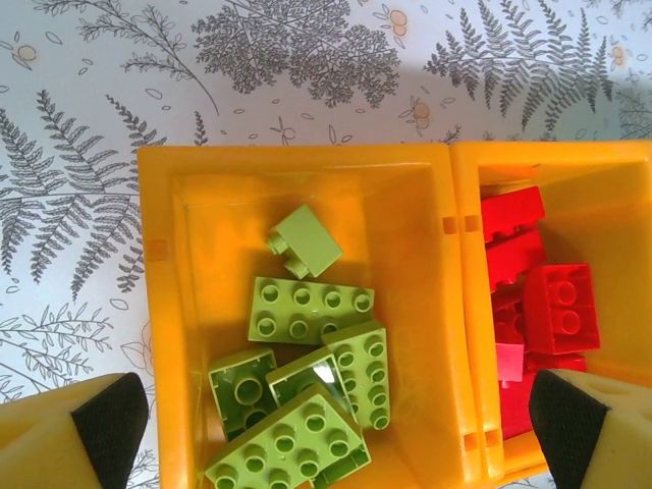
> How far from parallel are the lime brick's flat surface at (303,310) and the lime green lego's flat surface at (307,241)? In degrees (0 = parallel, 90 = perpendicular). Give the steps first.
Normal (right, down, forward): (0.24, -0.08, -0.97)
Other normal: (0.26, -0.06, -0.96)
Result: 2 degrees
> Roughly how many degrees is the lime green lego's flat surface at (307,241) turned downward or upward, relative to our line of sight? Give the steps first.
Normal (right, down, forward): (0.26, -0.06, -0.96)
Result: up by 4 degrees
